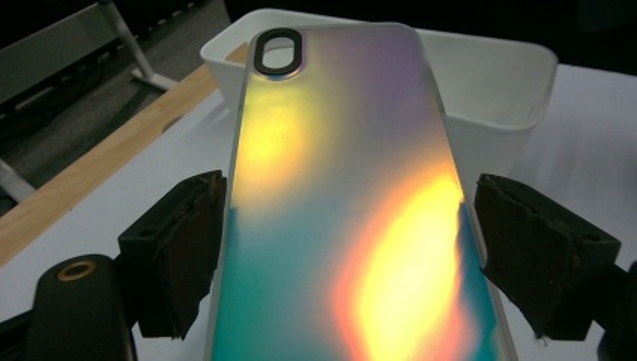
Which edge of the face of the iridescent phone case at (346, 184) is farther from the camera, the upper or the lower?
upper
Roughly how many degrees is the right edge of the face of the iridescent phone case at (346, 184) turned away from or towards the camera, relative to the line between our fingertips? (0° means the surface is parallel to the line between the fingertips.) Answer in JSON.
{"direction": "towards", "degrees": 1}
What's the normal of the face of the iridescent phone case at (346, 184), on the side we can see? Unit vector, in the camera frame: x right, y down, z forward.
x=-0.02, y=-0.46, z=-0.89
